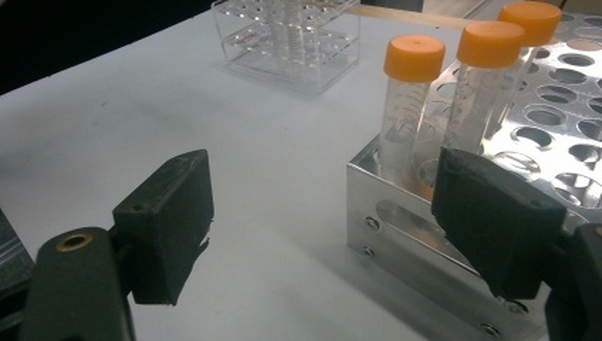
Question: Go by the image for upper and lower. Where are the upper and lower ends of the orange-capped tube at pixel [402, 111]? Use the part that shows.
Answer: [419, 35] and [387, 180]

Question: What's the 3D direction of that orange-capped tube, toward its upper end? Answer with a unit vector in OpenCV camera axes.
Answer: [-0.04, -0.71, -0.70]

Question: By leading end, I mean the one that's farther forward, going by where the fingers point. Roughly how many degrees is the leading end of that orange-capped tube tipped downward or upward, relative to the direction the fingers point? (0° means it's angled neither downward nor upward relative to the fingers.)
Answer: 63 degrees downward

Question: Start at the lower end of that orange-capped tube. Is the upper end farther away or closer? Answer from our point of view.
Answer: closer

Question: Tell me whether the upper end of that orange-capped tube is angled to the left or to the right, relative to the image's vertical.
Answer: to the right

